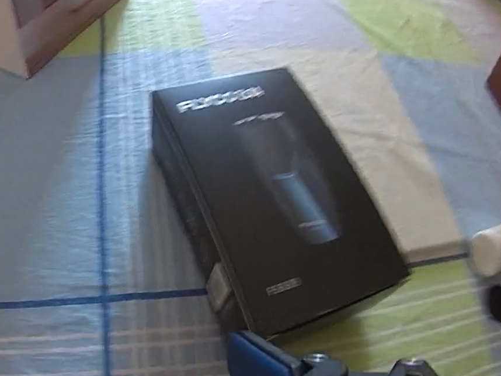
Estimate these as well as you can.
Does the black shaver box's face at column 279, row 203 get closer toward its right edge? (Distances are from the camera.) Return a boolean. False
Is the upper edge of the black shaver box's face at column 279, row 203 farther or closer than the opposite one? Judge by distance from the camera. Farther
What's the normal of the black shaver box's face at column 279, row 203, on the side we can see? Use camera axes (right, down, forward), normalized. x=0.20, y=-0.52, z=-0.83
